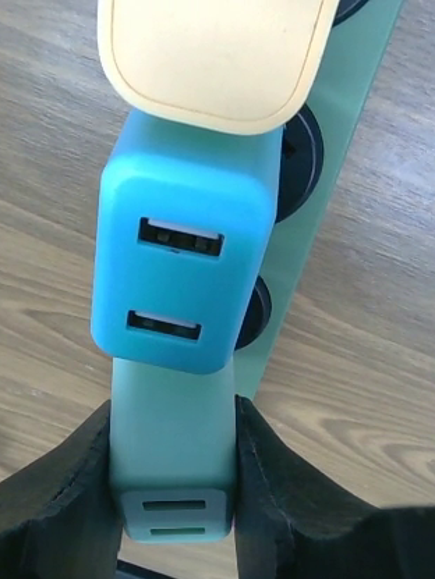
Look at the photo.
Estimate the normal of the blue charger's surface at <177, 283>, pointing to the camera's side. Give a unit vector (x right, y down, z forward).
(-0.08, 0.63, -0.77)
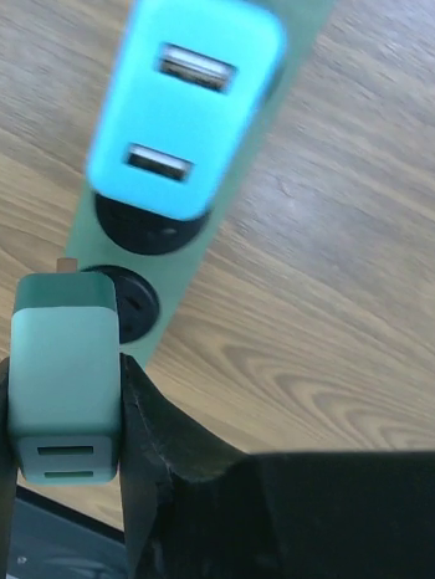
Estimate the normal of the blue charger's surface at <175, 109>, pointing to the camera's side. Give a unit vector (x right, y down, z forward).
(0.00, 0.61, -0.79)
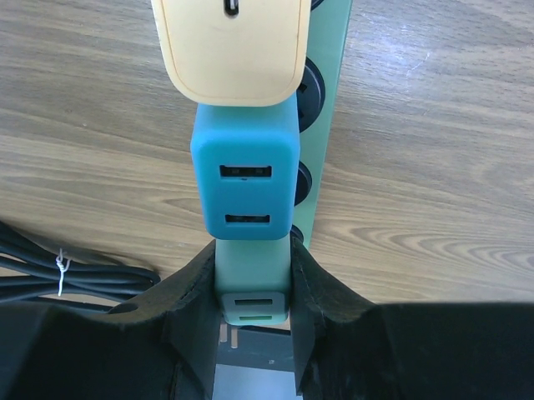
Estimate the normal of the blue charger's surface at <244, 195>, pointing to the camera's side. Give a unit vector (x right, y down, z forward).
(0.01, 0.73, -0.68)
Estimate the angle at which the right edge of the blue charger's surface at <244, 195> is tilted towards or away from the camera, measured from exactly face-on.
towards by 3°
